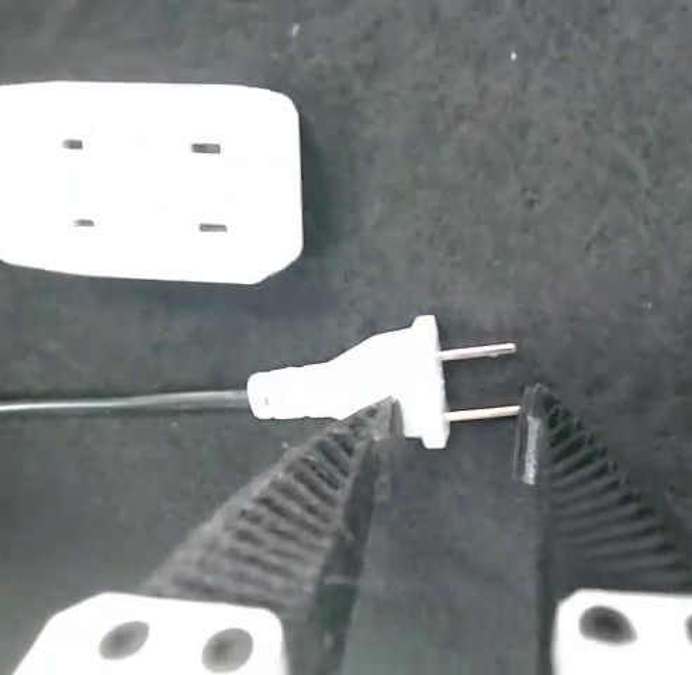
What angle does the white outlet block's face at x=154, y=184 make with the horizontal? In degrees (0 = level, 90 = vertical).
4 degrees.

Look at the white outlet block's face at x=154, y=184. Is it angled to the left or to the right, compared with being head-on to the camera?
To the left.

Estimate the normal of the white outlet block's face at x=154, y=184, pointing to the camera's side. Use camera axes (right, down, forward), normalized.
(-0.16, 0.31, -0.94)

